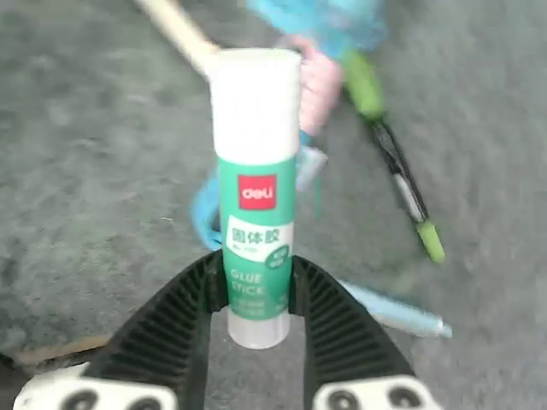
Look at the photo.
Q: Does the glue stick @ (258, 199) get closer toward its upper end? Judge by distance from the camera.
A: Yes
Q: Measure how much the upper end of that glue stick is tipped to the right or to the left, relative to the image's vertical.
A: 0°
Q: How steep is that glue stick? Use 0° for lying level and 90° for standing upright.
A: 18°
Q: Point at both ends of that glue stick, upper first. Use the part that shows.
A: (258, 48) and (259, 349)
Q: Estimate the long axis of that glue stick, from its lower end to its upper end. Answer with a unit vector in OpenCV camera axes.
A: [0.02, -0.87, -0.50]
